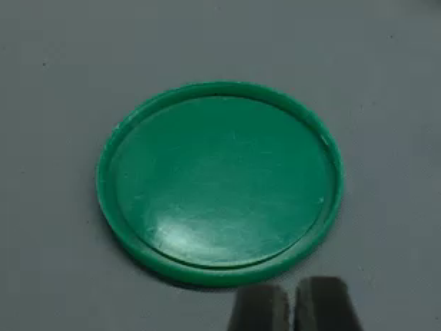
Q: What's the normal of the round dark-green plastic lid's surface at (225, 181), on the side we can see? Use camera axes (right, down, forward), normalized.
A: [-0.03, -0.64, -0.77]
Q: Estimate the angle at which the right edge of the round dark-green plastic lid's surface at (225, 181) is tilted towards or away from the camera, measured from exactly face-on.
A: towards the camera by 2 degrees
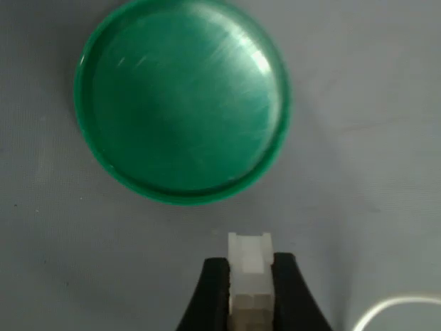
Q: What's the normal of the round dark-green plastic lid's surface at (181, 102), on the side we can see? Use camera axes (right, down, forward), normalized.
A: [0.00, 0.35, -0.94]
